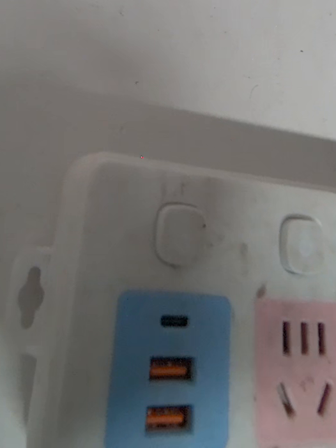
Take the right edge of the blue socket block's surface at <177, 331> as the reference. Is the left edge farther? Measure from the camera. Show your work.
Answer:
Normal (right, down, forward): x=0.39, y=0.04, z=-0.92
Result: No
